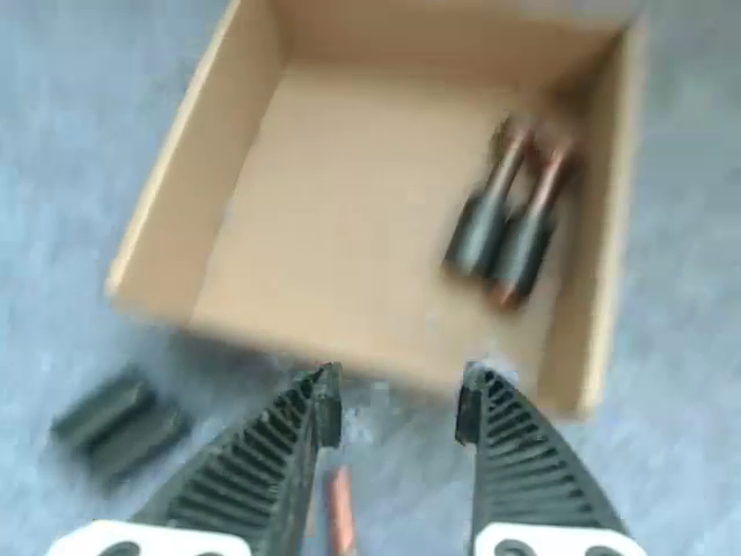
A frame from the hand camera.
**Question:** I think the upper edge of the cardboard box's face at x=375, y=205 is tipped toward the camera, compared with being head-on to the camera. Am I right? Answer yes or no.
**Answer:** No

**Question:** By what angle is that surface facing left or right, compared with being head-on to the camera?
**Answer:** Left by 4°

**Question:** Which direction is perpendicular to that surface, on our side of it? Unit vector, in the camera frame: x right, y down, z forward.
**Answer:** x=-0.08, y=-0.29, z=-0.95

